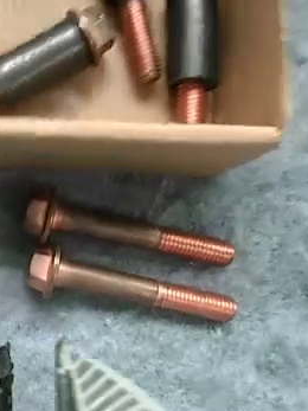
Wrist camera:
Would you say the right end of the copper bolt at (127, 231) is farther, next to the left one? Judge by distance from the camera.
yes
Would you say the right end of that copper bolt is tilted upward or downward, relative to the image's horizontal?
downward
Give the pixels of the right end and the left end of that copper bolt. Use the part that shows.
(234, 255) and (27, 209)
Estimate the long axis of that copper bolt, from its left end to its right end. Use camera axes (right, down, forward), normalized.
[0.94, 0.23, 0.27]
